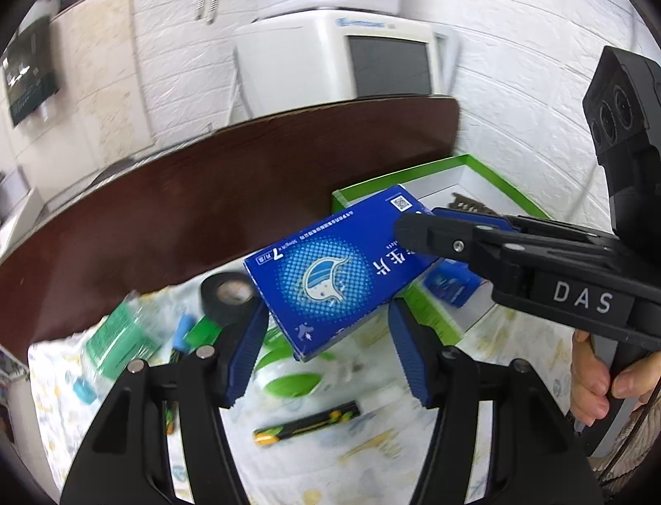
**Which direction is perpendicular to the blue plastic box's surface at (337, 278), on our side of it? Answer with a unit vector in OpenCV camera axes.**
x=0.10, y=-0.52, z=-0.85

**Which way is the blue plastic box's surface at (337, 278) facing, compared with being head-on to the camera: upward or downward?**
upward

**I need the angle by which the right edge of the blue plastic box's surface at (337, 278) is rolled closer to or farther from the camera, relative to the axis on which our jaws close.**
farther from the camera by 5 degrees

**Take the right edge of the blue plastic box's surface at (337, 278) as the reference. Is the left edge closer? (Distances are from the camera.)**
yes

